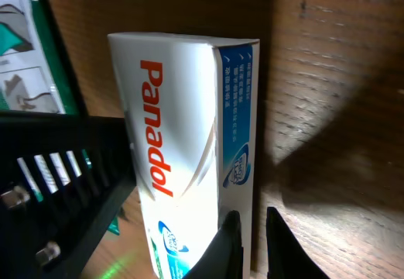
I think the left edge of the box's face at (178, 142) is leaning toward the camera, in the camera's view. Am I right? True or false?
false
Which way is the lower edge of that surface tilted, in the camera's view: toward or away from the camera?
away from the camera
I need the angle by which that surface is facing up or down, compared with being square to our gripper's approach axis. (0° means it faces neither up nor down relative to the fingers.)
up by 1 degree
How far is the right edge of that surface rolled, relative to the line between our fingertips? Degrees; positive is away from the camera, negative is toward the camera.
-34
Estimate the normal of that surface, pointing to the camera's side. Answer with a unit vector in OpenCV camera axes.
(-0.68, 0.33, -0.65)
